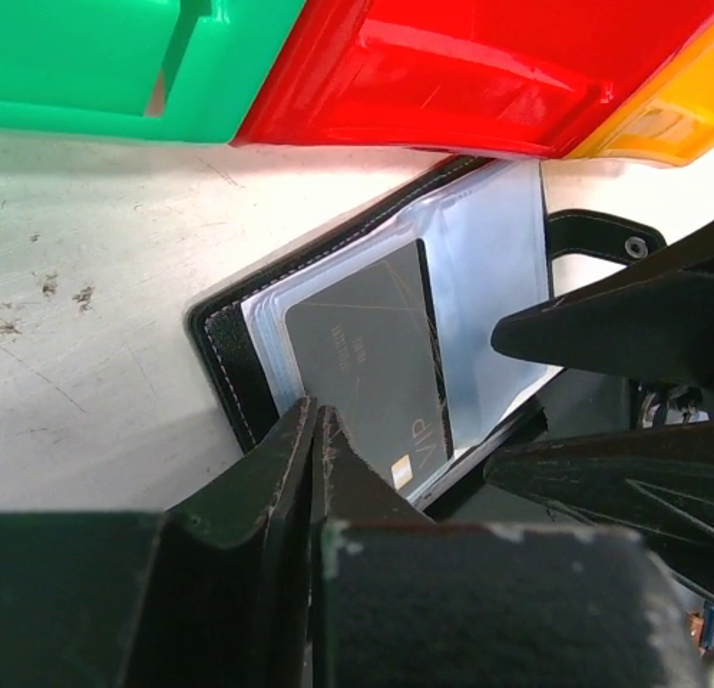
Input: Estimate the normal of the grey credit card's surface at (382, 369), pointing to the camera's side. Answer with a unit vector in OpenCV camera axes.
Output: (0.68, 0.19, -0.70)
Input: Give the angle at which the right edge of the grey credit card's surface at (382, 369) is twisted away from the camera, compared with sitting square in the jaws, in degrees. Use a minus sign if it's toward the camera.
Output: 42
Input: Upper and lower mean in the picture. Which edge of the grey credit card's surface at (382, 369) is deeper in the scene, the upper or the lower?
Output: lower
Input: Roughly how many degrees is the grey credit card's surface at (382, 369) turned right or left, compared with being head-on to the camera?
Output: right by 47 degrees
